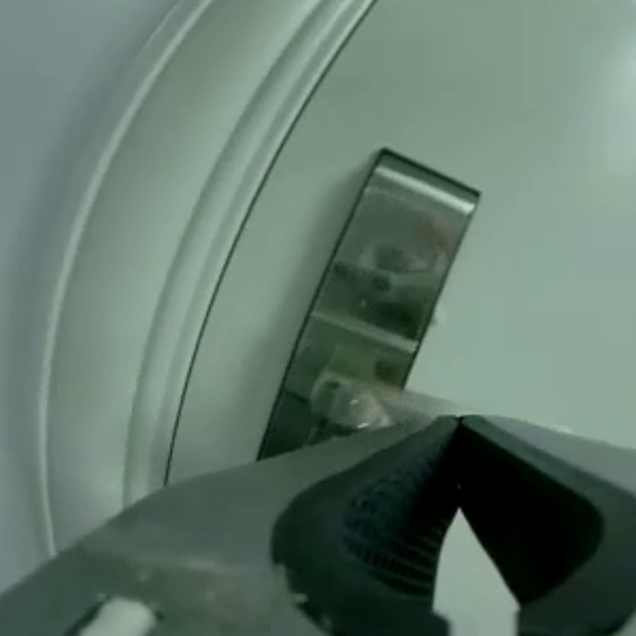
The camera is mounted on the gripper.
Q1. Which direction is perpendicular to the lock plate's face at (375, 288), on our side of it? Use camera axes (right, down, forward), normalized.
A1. x=-0.11, y=0.16, z=-0.98

